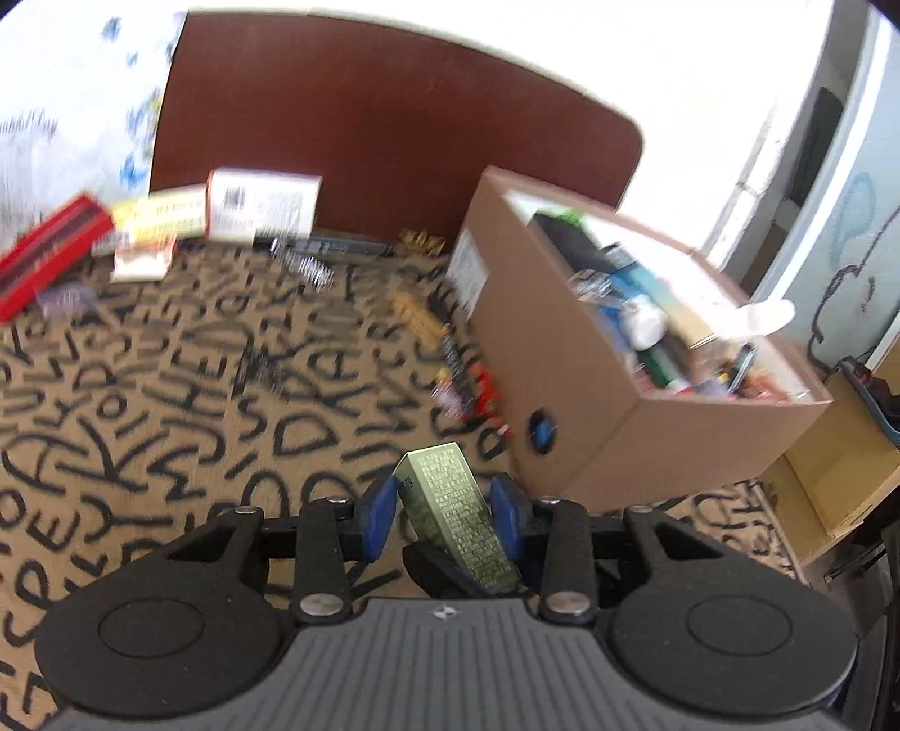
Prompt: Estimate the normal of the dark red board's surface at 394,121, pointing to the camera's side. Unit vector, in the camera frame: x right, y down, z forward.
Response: x=0.12, y=0.63, z=-0.77

